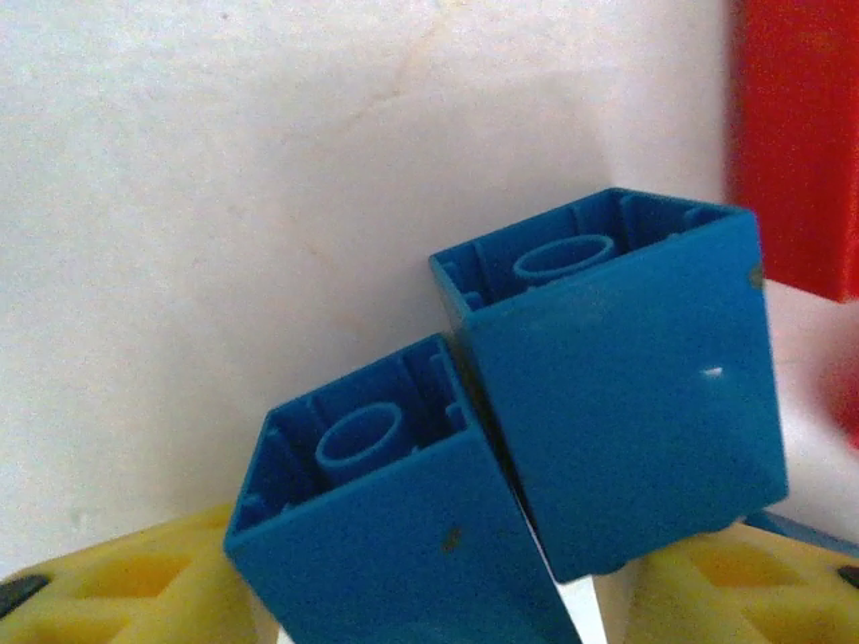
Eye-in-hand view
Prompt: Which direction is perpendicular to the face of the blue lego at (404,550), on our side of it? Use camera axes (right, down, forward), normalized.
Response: x=0.09, y=0.31, z=-0.95

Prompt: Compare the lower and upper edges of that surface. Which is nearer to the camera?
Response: upper

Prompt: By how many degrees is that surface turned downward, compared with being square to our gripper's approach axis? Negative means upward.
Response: -8

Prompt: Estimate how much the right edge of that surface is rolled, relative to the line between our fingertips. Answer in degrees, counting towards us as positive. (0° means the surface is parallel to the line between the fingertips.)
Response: -6

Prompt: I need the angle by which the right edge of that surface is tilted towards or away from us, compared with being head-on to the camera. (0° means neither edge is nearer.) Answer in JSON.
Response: {"direction": "away", "degrees": 4}

